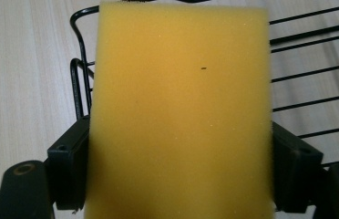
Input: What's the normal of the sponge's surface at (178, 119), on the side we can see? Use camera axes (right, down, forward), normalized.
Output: (0.09, -0.05, -0.99)
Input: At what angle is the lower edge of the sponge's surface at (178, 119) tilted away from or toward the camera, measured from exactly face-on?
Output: 0°
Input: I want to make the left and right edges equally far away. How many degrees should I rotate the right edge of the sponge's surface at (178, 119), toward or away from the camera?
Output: turn it 8° toward the camera
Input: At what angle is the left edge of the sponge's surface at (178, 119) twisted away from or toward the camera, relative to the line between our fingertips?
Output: 0°
